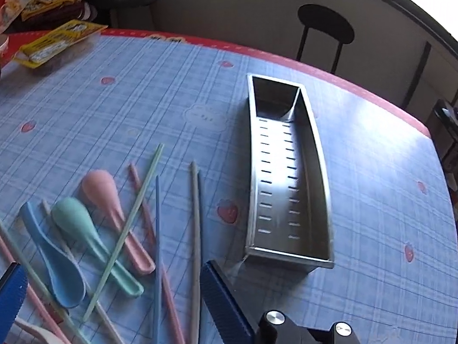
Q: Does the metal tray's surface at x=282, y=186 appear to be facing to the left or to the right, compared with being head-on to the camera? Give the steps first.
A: Normal (right, down, forward): [0.18, -0.61, -0.77]
Result: Right
